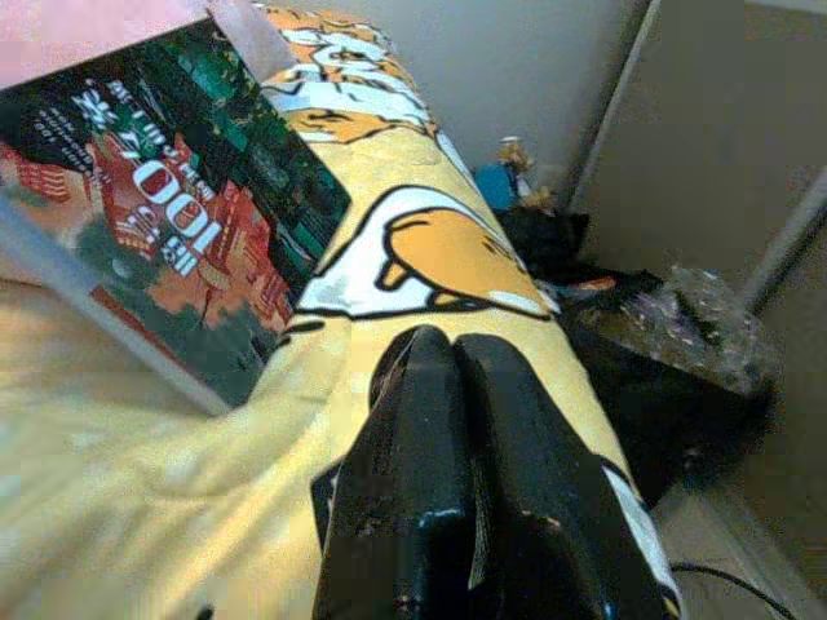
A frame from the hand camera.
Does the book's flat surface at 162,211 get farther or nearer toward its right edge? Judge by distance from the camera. farther
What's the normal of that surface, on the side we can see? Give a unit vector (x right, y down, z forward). x=0.83, y=-0.38, z=-0.41
